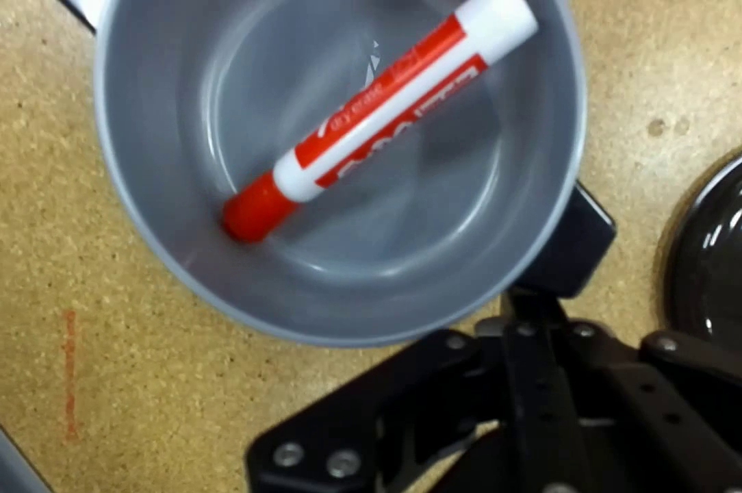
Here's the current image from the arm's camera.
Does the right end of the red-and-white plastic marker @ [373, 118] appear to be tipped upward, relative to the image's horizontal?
Yes
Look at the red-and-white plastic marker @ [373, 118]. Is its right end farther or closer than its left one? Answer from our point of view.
Closer
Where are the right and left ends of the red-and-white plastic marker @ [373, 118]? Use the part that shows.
[525, 0] and [227, 231]
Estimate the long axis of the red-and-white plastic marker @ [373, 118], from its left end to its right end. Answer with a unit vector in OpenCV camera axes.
(0.69, -0.42, -0.59)
